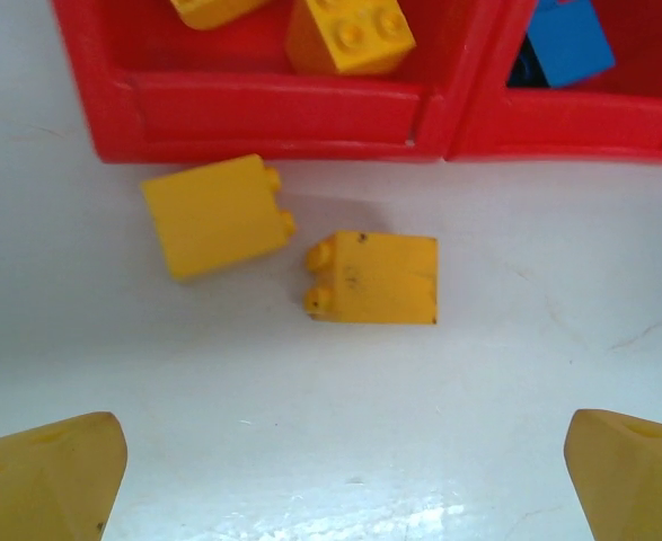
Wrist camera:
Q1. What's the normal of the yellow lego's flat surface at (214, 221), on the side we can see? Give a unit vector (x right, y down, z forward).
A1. [0.23, -0.09, -0.97]

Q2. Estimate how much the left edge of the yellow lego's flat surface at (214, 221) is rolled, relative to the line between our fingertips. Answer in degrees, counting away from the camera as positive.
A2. -15

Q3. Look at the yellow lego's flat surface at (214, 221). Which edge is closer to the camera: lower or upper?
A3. The lower edge.

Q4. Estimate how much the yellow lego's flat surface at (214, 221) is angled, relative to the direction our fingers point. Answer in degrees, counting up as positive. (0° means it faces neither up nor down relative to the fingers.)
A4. 31

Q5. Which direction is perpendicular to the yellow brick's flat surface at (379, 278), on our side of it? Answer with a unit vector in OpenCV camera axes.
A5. [0.27, -0.08, -0.96]

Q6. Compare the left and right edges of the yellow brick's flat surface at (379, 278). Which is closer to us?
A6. The left edge.

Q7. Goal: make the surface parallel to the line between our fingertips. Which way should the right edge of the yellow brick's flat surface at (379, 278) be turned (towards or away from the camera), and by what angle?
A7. Turn it 17° towards the camera.

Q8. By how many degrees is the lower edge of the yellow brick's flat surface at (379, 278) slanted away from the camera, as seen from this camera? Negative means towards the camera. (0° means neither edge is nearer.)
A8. -4

